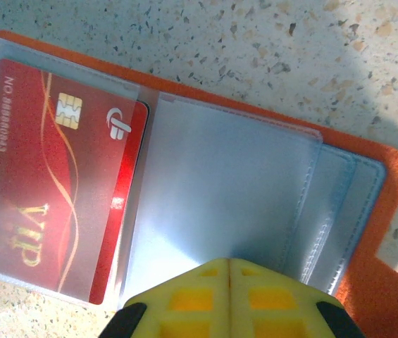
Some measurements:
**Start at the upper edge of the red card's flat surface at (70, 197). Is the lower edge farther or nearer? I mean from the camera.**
farther

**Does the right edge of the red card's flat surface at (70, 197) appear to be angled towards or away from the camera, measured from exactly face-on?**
towards

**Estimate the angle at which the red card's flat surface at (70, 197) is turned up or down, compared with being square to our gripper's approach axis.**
19° up

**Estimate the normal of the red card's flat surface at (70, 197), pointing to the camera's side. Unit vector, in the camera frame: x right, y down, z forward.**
[-0.27, 0.11, -0.96]

